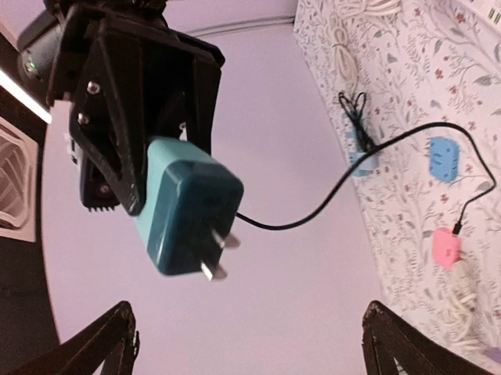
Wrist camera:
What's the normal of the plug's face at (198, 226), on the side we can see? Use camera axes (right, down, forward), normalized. [0.47, 0.43, -0.77]
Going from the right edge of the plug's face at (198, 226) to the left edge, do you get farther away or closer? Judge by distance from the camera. Closer.
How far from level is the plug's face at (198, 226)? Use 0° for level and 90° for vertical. 72 degrees.
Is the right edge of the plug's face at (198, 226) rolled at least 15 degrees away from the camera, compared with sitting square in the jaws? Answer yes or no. Yes.
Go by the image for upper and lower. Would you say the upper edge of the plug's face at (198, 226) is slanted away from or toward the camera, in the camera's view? Toward.
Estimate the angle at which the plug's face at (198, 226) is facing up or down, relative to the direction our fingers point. Down by 3 degrees.
